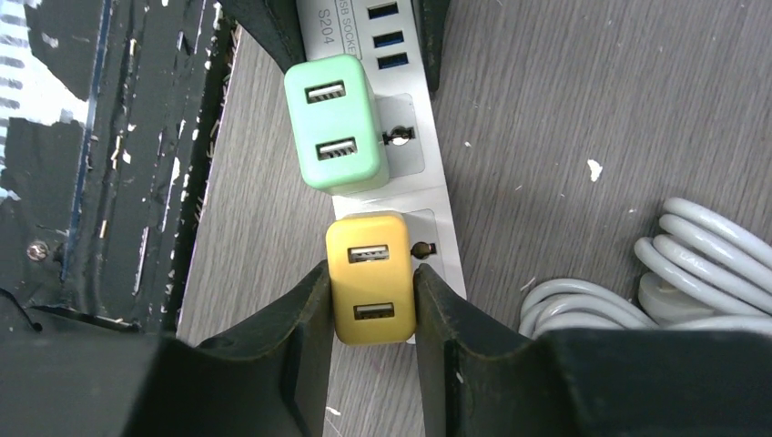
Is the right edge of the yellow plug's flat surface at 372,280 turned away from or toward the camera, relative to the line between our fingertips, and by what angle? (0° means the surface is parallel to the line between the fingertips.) 1 degree toward.
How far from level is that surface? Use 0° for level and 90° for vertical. 4 degrees.
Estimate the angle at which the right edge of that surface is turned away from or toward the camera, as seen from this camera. 2 degrees toward.
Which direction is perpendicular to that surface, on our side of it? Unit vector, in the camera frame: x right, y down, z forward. (-0.01, 0.05, -1.00)
